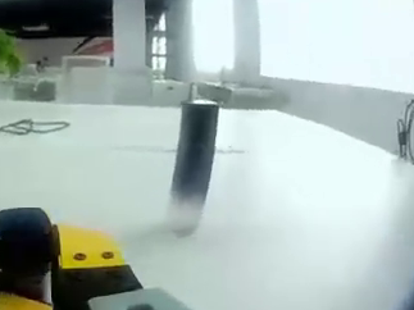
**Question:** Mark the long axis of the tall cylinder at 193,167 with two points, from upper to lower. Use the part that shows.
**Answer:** 200,100 and 179,233

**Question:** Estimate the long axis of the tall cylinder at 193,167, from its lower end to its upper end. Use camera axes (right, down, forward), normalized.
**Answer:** [0.12, -0.95, -0.28]

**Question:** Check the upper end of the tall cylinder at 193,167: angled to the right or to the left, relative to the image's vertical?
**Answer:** Right

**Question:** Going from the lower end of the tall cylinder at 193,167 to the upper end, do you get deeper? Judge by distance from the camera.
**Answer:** Nope

